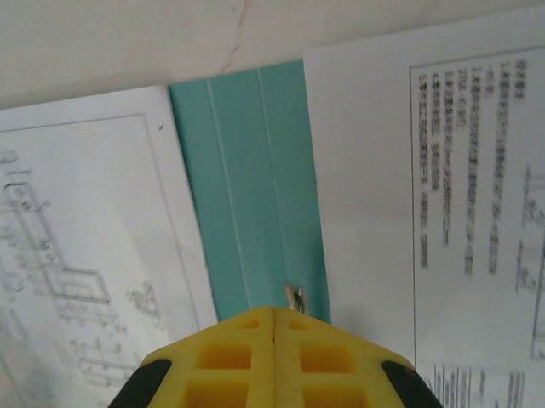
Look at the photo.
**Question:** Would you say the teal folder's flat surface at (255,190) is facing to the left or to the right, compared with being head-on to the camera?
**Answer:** Left

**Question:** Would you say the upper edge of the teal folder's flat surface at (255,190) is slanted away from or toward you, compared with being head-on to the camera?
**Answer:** Toward

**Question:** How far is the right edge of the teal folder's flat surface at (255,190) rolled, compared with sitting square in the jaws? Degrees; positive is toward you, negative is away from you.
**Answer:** 20

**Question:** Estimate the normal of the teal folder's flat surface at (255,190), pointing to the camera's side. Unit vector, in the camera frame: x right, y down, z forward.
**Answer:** (-0.34, 0.34, -0.87)

